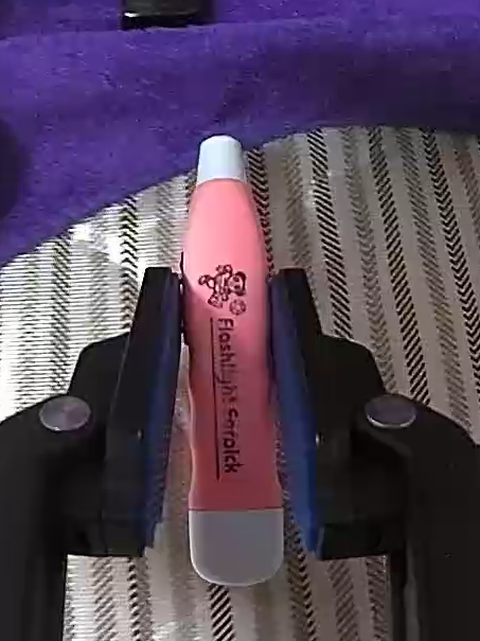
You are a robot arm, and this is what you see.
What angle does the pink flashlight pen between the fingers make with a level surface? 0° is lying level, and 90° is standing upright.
3°
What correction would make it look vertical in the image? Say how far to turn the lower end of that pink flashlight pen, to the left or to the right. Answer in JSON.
{"turn": "left", "degrees": 3}
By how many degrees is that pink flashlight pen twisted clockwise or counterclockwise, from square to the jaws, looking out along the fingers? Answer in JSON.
{"direction": "CCW", "degrees": 4}
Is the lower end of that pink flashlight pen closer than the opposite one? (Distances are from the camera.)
Yes
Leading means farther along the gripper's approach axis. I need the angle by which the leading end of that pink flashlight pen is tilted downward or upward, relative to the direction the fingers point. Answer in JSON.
{"direction": "up", "degrees": 46}
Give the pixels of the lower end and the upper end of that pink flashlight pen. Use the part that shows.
(241,587) and (216,137)
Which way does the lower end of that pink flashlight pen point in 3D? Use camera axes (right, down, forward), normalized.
x=0.06, y=0.98, z=-0.20
